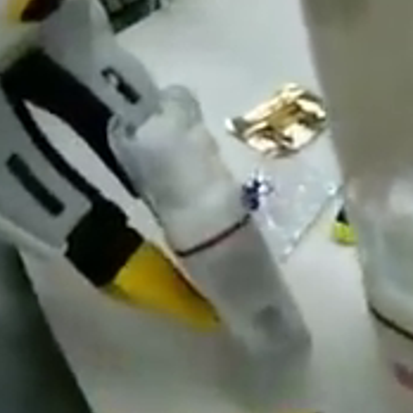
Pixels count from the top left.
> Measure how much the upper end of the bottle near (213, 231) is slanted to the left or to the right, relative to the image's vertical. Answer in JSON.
{"direction": "left", "degrees": 29}
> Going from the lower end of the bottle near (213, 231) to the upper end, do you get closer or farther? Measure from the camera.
closer
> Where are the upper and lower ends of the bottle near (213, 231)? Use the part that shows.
(145, 98) and (290, 358)
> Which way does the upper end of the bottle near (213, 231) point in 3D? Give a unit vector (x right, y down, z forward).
x=-0.39, y=-0.72, z=-0.58
